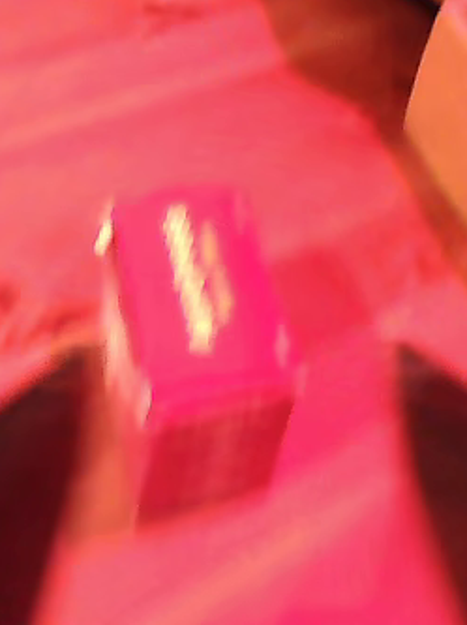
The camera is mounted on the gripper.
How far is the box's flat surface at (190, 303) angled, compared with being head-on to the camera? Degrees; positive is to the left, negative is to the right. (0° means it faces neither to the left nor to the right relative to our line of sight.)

-7

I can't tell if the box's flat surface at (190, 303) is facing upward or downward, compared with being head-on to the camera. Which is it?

up

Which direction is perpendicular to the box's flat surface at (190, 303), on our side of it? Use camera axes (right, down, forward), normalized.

(0.14, -0.55, -0.82)

